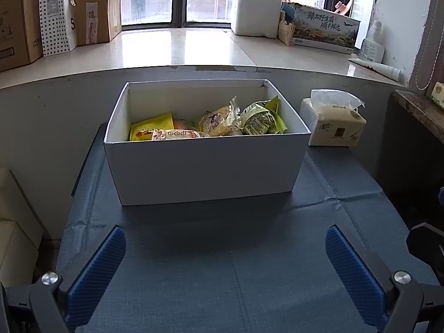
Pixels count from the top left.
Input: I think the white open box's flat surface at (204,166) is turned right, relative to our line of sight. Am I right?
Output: Yes.
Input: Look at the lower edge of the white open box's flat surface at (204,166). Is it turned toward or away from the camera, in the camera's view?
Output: Away.
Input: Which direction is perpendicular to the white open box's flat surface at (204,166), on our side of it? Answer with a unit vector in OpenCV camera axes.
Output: [0.18, 0.66, -0.73]
